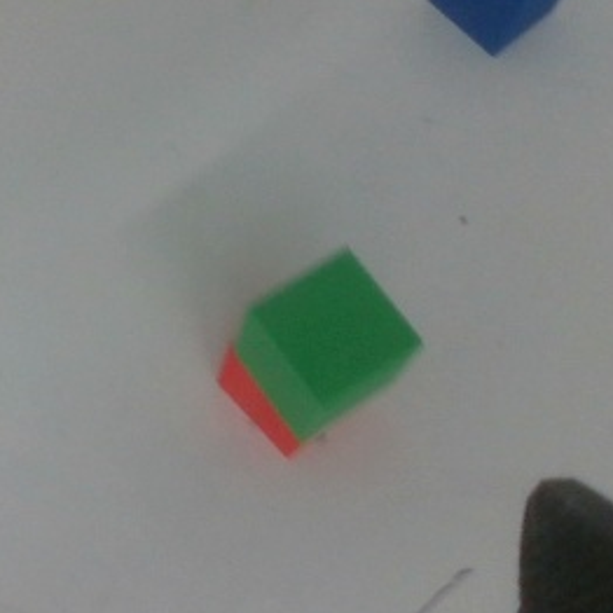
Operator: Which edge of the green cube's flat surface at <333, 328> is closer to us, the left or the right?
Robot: left
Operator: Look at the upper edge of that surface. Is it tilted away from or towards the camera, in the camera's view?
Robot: away
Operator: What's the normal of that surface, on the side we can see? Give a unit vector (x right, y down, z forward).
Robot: x=0.13, y=-0.31, z=-0.94
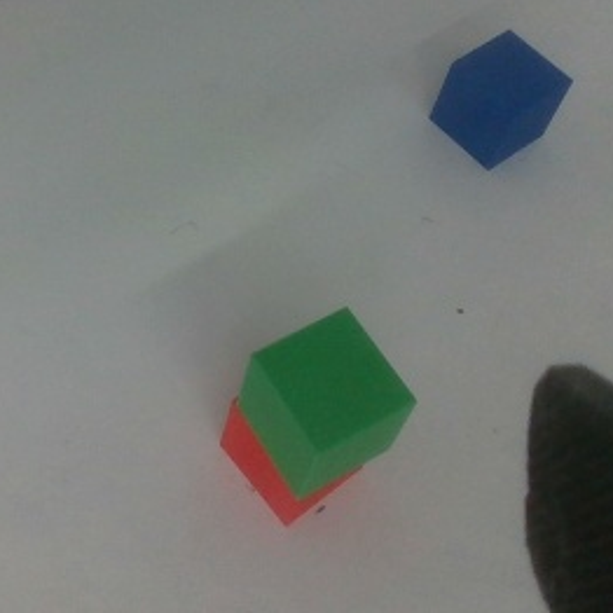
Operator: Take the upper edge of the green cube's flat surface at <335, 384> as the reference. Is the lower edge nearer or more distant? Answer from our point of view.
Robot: nearer
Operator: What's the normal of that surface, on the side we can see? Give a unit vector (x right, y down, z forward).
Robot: x=0.10, y=-0.44, z=-0.89
